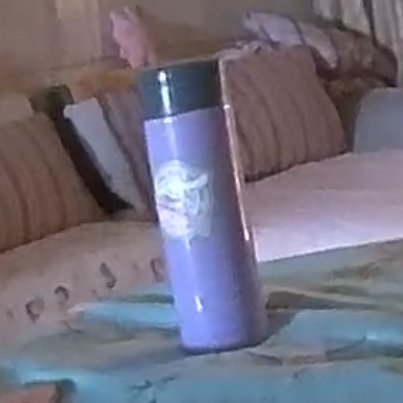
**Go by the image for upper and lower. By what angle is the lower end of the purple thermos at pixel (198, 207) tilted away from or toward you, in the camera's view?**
Away from me by 6°.

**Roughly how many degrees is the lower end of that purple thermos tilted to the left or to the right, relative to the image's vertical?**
To the right by 10°.

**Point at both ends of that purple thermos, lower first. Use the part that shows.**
(228, 352) and (175, 62)

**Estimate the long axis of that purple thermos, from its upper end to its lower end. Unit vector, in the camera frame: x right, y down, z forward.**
[0.19, 0.98, 0.09]

